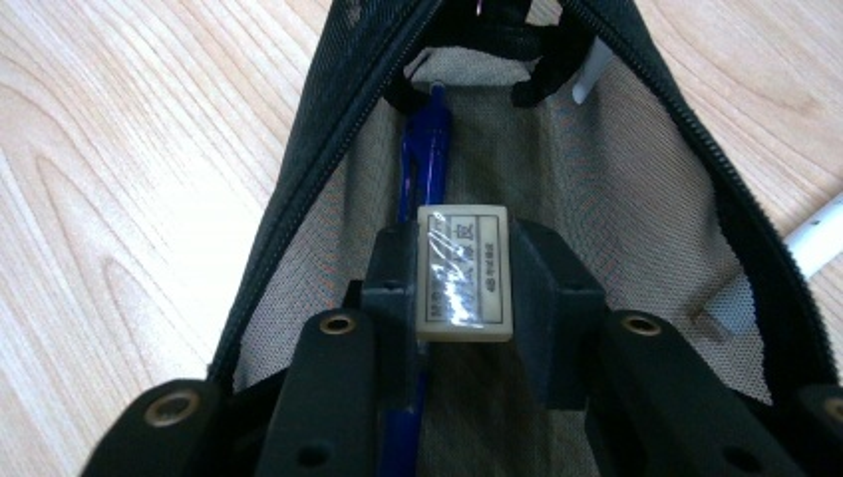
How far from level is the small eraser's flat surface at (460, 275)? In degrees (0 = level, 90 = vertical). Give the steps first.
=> Normal (right, down, forward): x=-0.02, y=-0.39, z=-0.92
Up: x=-0.04, y=-0.20, z=-0.98
Result: 12°
